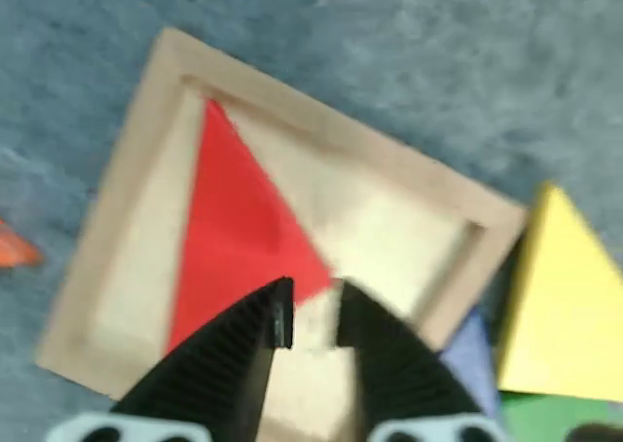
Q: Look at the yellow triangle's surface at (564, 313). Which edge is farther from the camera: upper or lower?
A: lower
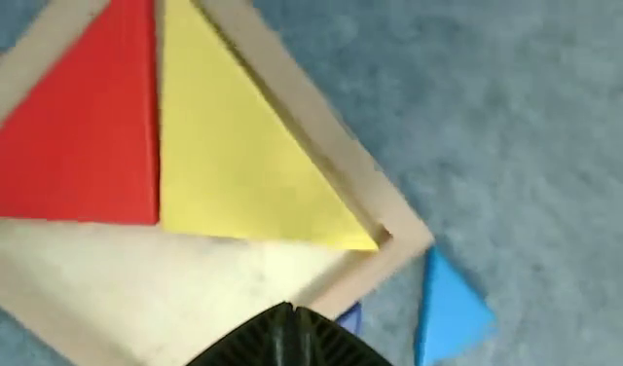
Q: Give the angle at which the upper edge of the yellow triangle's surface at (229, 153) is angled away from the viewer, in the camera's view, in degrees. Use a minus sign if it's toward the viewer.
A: -8
